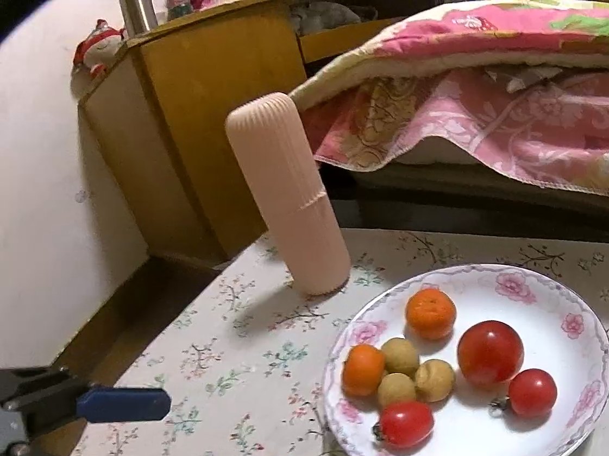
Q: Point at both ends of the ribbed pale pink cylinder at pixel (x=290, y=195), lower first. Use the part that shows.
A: (x=332, y=290) and (x=252, y=101)
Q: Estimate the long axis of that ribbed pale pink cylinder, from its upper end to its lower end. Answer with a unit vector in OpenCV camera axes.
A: [0.37, 0.82, 0.43]
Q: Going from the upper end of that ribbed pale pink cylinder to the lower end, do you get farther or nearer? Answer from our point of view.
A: farther
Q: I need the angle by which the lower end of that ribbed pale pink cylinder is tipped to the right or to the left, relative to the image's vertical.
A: 23 deg right
